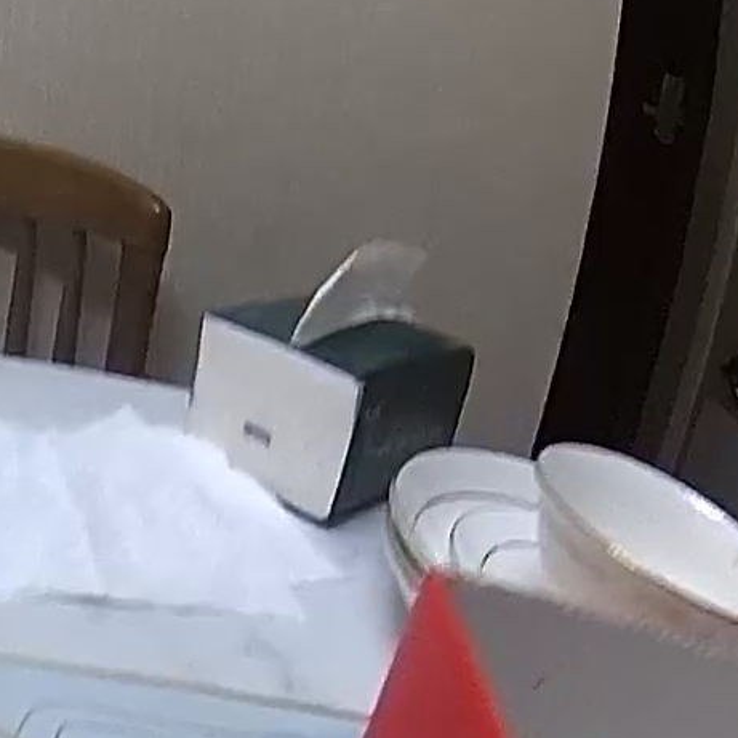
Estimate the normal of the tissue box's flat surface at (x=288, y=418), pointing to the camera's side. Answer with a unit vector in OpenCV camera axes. (-0.43, 0.12, -0.89)
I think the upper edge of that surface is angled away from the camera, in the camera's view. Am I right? no
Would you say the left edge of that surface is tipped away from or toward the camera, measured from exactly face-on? away from the camera
